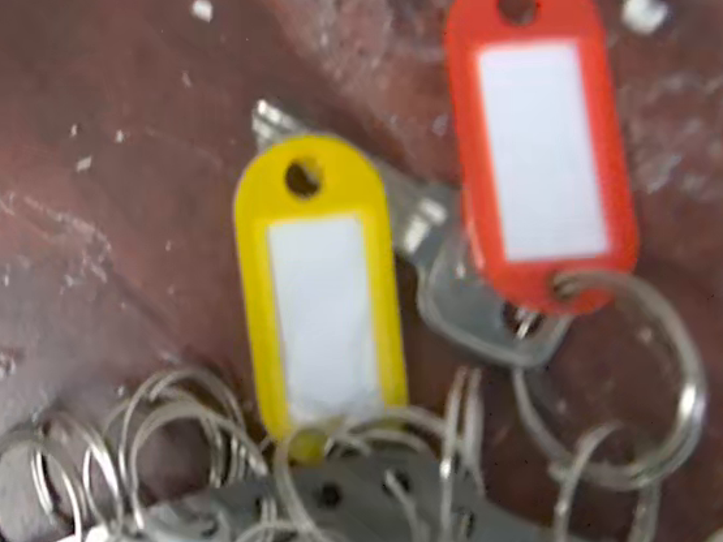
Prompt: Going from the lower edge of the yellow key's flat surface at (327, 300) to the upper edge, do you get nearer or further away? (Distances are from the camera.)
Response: nearer

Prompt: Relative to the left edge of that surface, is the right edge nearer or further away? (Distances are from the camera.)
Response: further away

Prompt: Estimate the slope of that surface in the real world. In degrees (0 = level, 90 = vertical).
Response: 8°

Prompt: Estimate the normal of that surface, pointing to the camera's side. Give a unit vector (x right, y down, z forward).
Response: [0.19, 0.14, -0.97]

